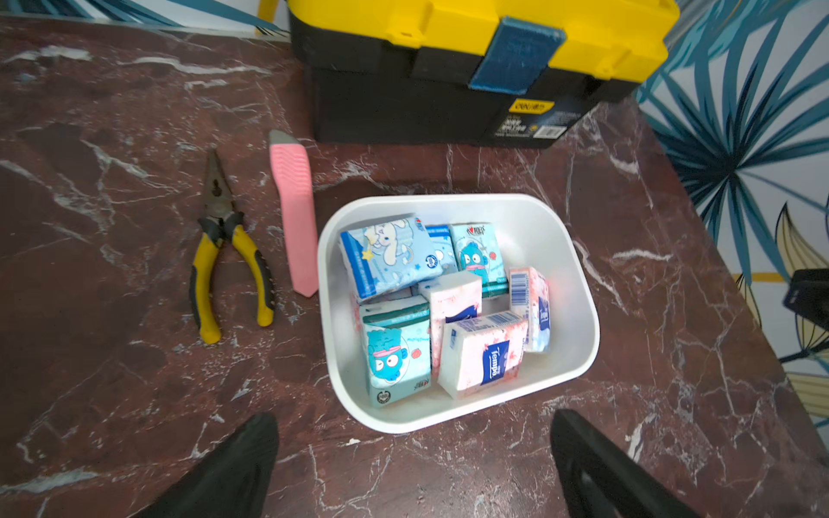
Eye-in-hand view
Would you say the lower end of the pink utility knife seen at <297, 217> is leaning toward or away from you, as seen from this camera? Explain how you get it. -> Ends: lower <308, 297>; upper <285, 130>
Axis, upper to lower (right, down, forward): [0.22, 0.95, -0.20]
Result: Toward
